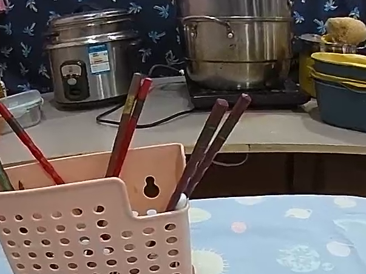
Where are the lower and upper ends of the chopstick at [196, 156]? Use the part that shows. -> [168, 212] and [224, 99]
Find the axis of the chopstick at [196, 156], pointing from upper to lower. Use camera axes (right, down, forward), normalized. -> x=-0.32, y=0.73, z=0.60
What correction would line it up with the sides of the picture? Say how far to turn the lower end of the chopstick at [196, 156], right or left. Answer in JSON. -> {"turn": "right", "degrees": 26}
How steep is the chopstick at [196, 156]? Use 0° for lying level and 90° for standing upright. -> 59°
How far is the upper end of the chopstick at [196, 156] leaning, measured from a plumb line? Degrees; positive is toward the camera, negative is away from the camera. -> 21
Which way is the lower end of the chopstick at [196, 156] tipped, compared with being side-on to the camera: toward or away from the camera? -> away
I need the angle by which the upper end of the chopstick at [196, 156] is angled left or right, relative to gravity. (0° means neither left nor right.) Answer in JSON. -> {"direction": "right", "degrees": 24}
